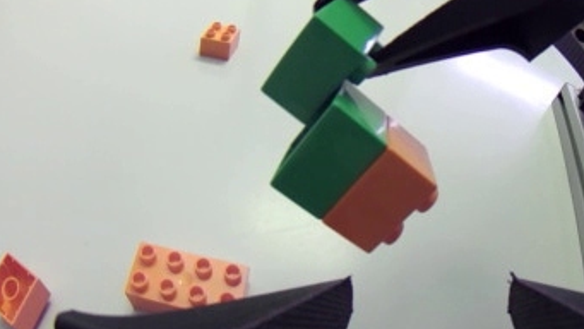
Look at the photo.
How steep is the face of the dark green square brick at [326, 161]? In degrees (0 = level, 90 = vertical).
72°
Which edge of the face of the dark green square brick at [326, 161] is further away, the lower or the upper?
lower
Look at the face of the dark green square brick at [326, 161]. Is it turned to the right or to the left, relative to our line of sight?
left
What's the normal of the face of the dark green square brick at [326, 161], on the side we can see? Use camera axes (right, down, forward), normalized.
(-0.25, 0.41, -0.88)
